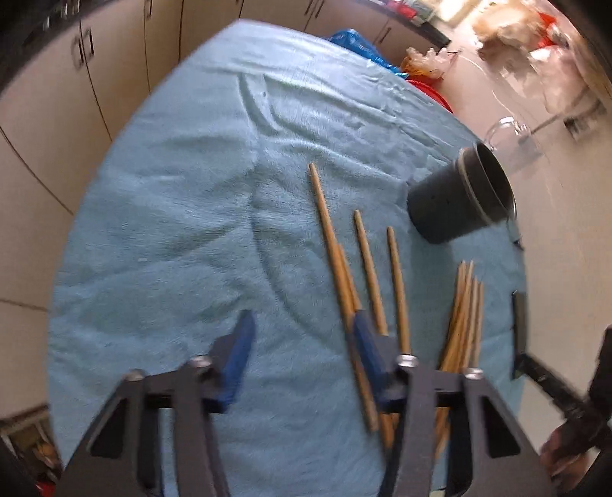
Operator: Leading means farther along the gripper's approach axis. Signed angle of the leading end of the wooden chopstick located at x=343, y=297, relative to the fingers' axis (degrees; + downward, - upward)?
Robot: -63
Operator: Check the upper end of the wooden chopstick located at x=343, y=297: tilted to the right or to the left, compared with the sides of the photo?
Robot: left
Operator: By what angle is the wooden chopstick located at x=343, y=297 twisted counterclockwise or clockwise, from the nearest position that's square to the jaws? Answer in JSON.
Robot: {"direction": "CCW", "degrees": 14}
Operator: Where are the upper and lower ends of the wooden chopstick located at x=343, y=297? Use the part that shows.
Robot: x=310, y=163 and x=370, y=431
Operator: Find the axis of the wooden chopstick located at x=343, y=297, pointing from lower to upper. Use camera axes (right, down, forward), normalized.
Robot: x=-0.21, y=-0.95, z=0.21
